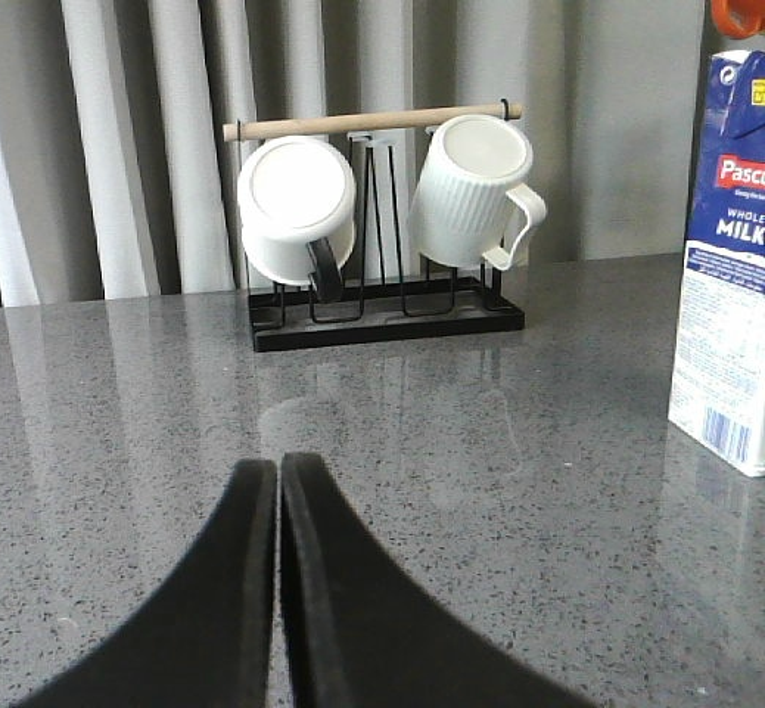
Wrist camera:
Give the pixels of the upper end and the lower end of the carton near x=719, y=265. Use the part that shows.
x=729, y=51 and x=709, y=470
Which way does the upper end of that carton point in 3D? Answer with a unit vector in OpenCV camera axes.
[-0.02, -0.98, -0.20]
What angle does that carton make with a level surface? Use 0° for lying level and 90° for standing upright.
81°.
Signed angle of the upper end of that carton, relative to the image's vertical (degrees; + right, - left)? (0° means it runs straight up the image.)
3
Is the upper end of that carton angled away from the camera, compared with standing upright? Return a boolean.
True
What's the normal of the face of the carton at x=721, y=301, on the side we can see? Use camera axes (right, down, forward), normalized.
[-0.98, 0.06, -0.20]
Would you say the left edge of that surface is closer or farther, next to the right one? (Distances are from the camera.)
Farther.
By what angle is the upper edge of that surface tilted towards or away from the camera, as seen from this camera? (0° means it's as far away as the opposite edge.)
4° towards.
